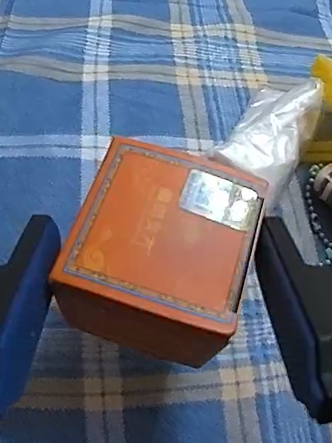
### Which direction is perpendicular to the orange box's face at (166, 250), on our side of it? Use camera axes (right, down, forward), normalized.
[0.08, -0.42, -0.90]

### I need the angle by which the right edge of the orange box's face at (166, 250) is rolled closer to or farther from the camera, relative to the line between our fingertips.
3 degrees farther from the camera

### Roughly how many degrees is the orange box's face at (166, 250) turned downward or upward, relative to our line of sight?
22 degrees upward

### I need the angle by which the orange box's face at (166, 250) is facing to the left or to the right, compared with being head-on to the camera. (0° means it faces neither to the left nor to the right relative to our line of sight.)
5 degrees to the right

